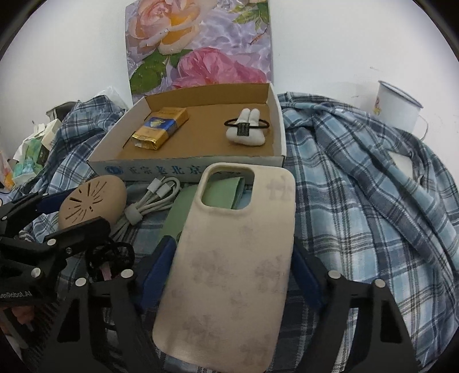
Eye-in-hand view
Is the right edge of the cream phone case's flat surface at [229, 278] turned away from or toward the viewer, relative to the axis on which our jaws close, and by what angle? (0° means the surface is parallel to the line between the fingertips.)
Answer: 6 degrees toward
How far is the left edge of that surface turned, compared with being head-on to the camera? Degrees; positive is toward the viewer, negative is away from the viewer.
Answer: -5
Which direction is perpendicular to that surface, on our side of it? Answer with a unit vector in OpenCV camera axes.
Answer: (-0.09, -0.56, -0.82)
